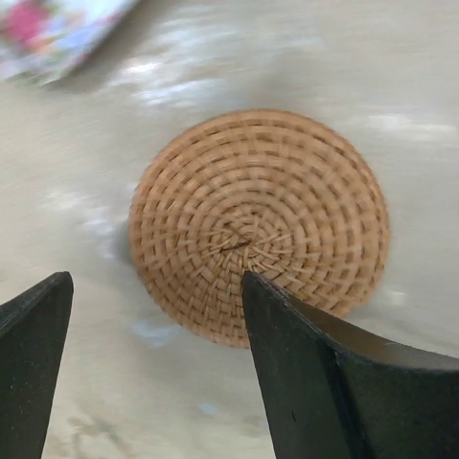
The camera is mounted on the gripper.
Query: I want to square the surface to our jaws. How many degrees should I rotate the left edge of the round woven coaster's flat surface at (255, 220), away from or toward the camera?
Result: turn it 16° toward the camera
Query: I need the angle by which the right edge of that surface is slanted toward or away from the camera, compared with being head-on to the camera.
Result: 2° toward
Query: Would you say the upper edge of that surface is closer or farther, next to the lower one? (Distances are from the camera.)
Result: closer
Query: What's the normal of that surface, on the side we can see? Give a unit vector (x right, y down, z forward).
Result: [-0.10, 0.25, -0.96]
